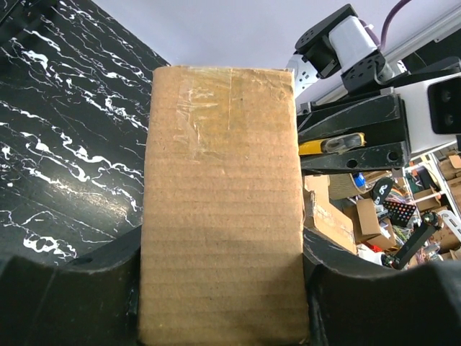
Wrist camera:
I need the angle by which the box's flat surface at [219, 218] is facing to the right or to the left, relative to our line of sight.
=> Right by 3°.
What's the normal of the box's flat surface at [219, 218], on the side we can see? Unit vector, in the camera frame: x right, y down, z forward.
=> [0.09, -0.26, -0.96]
